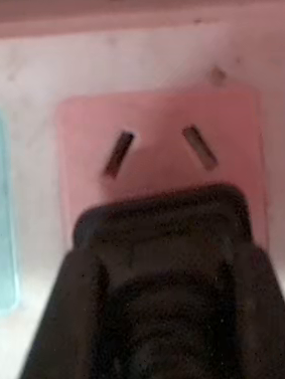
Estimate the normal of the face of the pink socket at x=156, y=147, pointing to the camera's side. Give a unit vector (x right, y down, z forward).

x=-0.03, y=0.41, z=-0.91

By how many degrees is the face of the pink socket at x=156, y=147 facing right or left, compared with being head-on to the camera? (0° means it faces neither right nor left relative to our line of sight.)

0°

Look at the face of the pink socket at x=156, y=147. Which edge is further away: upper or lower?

Lower

